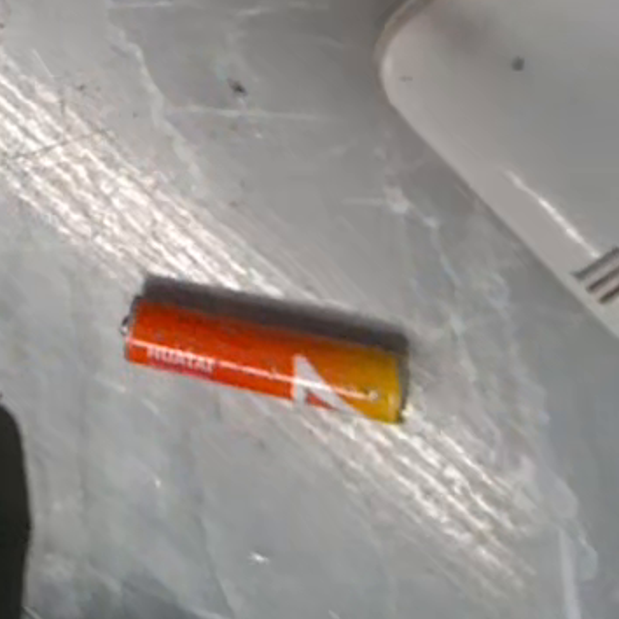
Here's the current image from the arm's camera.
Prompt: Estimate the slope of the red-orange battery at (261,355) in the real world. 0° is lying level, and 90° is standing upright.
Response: 2 degrees

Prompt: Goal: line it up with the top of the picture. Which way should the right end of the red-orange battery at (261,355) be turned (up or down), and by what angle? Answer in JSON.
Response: {"turn": "up", "degrees": 13}

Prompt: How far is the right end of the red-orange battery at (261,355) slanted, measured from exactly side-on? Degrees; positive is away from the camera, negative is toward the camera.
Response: -4

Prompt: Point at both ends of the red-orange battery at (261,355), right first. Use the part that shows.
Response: (405,387) and (126,325)

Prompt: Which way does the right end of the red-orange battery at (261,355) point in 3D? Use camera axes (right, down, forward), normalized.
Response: x=0.99, y=0.17, z=-0.04

